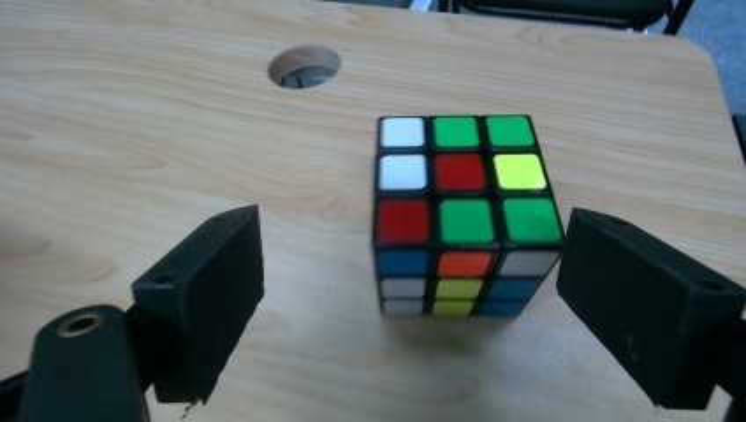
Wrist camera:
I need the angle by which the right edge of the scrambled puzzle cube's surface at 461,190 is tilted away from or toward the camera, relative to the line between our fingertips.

3° toward the camera

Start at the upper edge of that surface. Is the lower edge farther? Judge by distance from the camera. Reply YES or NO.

NO

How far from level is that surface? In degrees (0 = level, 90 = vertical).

2°

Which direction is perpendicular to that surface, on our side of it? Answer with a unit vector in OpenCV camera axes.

[-0.05, -0.56, -0.83]

